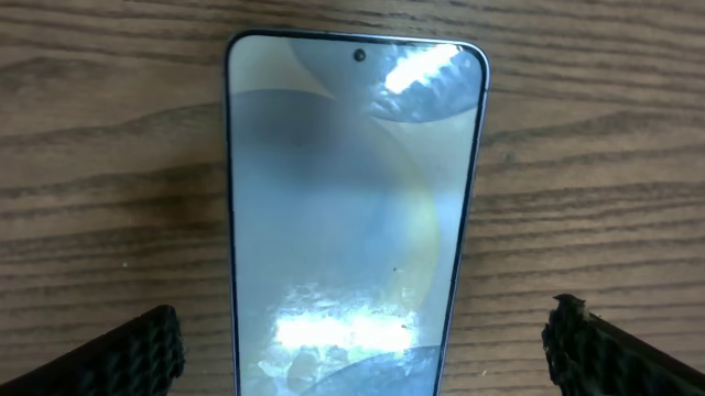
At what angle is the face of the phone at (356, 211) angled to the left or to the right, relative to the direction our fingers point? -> 2° to the right.
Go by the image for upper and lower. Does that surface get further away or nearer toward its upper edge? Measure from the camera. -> Nearer.
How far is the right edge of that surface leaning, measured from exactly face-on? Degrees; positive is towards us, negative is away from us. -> -3
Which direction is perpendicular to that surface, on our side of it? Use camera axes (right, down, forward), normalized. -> (0.04, 0.28, -0.96)
